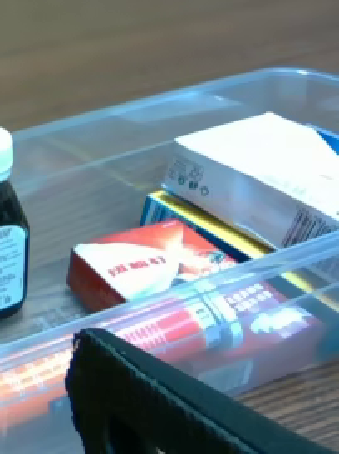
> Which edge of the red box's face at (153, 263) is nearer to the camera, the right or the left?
Left
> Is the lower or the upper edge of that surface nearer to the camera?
Lower
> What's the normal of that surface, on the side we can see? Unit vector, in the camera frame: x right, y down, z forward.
(0.16, -0.81, -0.57)
